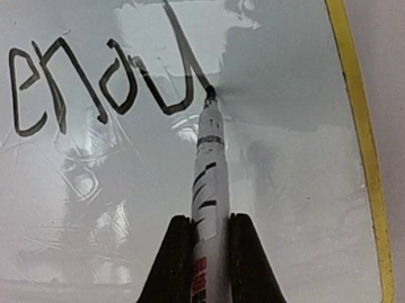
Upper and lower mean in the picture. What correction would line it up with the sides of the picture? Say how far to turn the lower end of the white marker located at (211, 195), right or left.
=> Turn it right by 1 degree
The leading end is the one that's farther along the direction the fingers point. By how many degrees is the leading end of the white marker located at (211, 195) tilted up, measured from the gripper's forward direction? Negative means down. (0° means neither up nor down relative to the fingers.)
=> -7
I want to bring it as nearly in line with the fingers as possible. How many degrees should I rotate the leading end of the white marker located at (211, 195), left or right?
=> 0 degrees
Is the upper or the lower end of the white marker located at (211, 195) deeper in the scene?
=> Upper
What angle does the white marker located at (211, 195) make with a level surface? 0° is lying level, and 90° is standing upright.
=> 28 degrees
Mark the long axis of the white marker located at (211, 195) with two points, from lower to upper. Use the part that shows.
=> (210, 302) and (212, 87)
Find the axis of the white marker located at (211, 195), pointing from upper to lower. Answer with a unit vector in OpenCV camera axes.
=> x=-0.03, y=0.60, z=-0.80
